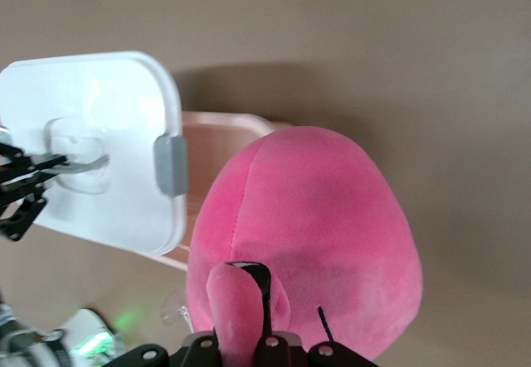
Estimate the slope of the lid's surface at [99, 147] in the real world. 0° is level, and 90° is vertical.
1°

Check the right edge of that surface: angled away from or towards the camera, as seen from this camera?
towards

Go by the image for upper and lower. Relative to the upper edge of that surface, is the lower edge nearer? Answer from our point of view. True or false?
false

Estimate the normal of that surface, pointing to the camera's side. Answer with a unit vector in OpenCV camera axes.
x=-0.48, y=0.27, z=-0.84

